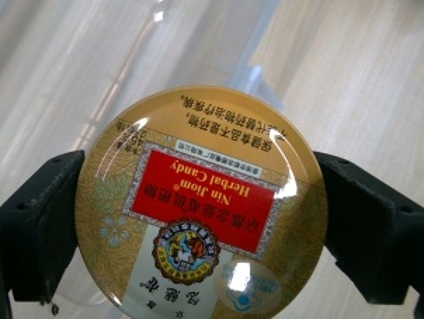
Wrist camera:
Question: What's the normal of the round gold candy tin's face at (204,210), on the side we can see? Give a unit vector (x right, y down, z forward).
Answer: x=0.11, y=0.00, z=-0.99

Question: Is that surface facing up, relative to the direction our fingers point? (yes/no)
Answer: yes

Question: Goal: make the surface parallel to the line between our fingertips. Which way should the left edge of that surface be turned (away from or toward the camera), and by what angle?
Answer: turn it toward the camera by 1°

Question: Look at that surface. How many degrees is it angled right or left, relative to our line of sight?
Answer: right by 5°

